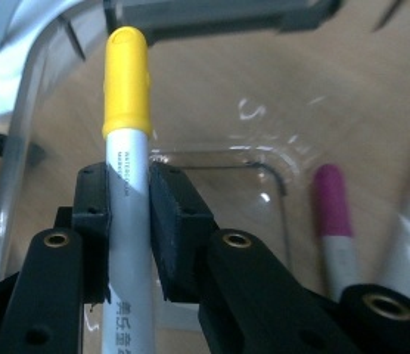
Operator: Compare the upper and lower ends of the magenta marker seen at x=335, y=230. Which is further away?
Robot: upper
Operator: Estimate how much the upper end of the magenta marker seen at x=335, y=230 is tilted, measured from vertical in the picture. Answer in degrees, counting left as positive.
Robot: 8
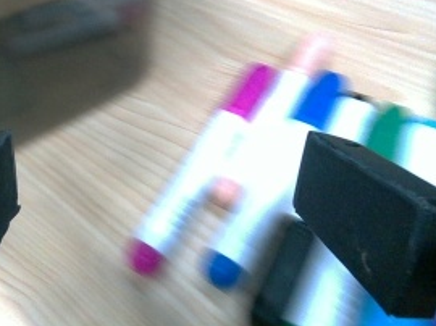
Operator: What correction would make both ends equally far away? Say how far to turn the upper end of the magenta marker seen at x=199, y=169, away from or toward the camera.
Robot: turn it toward the camera by 32°
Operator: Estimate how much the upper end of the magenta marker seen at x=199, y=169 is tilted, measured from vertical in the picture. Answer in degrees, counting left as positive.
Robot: -33
